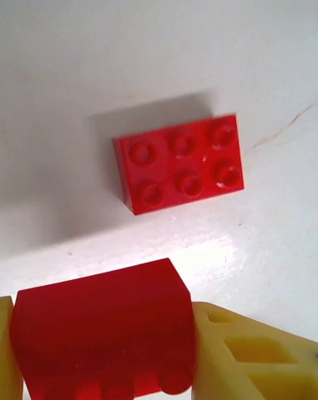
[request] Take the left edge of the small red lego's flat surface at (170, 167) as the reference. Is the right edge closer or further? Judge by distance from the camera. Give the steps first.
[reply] Normal (right, down, forward): (0.28, 0.17, -0.95)
Result: Further
